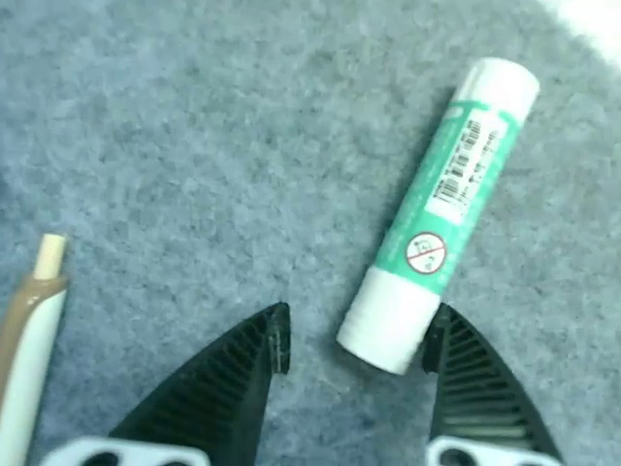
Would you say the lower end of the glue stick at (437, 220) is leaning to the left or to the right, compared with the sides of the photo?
to the left
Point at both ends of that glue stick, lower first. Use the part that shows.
(371, 364) and (512, 62)
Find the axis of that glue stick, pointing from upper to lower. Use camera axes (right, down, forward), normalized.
x=-0.43, y=0.90, z=-0.03
